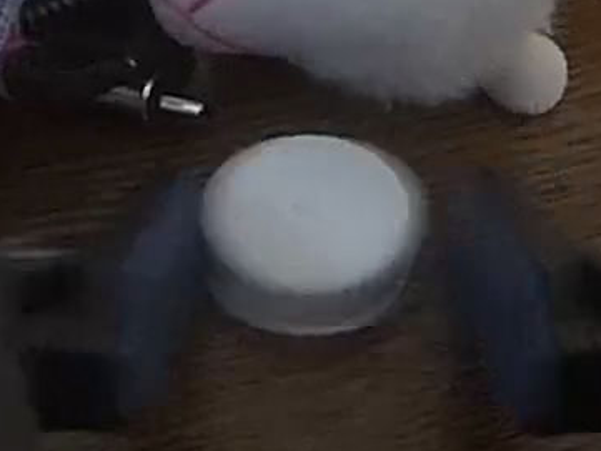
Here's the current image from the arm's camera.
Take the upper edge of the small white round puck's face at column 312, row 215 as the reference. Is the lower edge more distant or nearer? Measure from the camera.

Nearer

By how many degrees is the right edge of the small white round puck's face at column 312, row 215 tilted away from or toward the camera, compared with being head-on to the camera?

2 degrees away from the camera

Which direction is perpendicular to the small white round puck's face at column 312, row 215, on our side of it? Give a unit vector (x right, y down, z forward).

(0.02, -0.56, -0.83)

